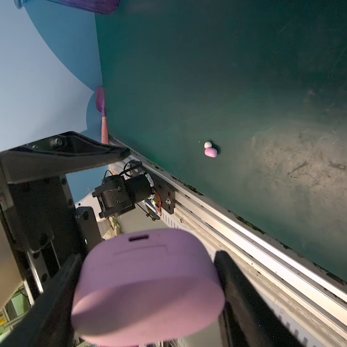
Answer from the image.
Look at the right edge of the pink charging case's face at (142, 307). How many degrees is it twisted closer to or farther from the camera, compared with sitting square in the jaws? 5° farther.
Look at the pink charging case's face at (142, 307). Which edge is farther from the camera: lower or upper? Lower.
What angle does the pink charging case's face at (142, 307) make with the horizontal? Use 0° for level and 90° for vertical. 62°.
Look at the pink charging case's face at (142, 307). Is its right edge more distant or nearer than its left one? More distant.
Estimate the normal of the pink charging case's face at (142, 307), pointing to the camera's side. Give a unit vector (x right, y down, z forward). x=0.22, y=0.51, z=-0.83
